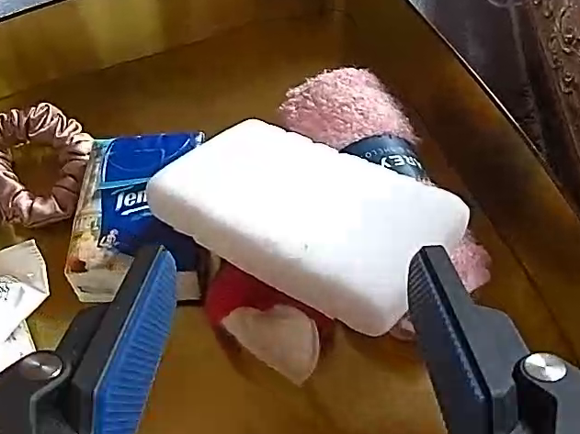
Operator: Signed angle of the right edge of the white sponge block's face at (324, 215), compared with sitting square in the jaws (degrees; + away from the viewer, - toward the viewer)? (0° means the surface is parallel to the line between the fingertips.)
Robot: -5
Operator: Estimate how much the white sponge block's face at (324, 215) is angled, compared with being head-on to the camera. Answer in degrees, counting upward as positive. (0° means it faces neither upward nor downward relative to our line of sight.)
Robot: 47
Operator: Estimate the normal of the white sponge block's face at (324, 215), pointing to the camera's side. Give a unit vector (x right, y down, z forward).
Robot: [-0.07, -0.73, -0.68]
